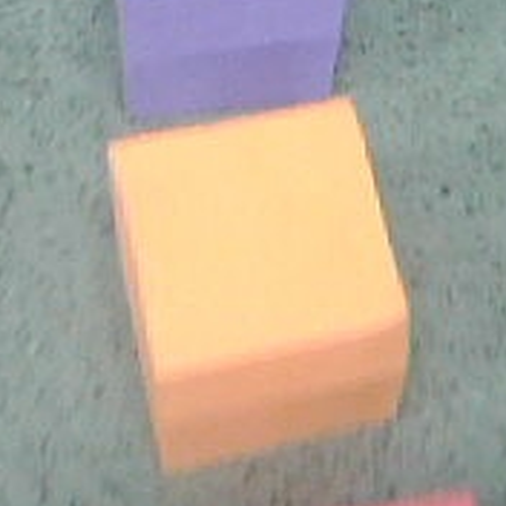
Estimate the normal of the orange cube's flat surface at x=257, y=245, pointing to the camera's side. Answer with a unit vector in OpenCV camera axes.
[0.01, -0.46, -0.89]
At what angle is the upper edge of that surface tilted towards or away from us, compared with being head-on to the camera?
28 degrees away
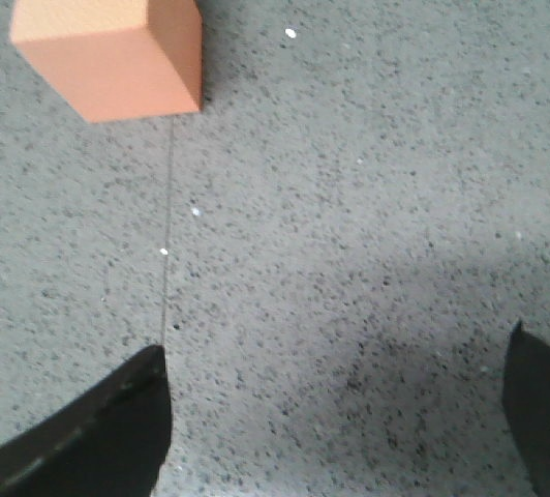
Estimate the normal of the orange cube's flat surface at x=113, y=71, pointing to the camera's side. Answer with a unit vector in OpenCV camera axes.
[0.04, 0.94, -0.33]
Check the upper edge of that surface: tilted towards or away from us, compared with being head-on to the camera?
towards
